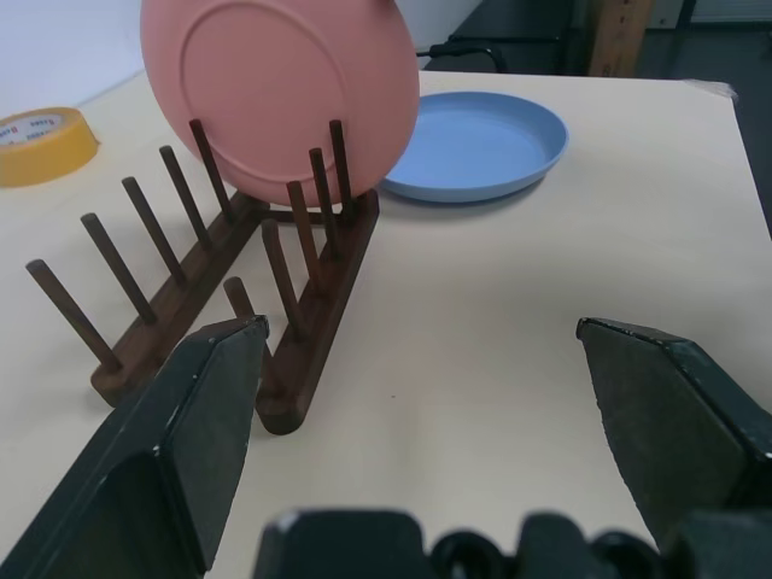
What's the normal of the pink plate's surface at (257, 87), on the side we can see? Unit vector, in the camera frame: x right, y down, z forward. [-0.16, 0.66, -0.74]
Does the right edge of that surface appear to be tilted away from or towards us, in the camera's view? Towards.
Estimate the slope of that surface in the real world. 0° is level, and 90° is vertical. 88 deg.
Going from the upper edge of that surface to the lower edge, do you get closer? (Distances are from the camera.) Nope.
